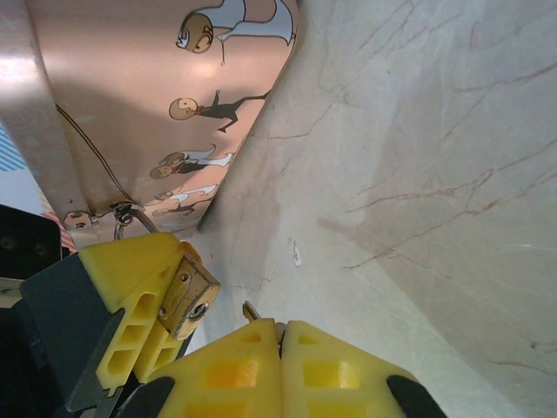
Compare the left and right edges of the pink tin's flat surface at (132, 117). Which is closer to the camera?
Left.

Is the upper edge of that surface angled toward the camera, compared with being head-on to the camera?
Yes.

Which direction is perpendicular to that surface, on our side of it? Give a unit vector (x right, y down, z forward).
[0.41, 0.87, -0.26]

